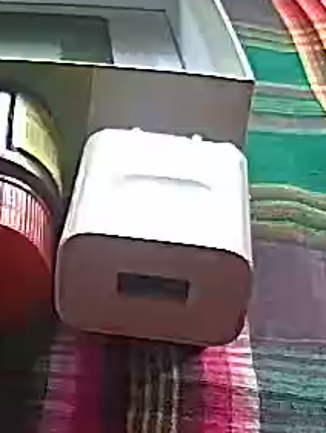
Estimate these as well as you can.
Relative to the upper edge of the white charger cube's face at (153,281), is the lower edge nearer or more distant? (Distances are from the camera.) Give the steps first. Normal (right, down, forward): (-0.03, 0.48, -0.88)
Result: more distant
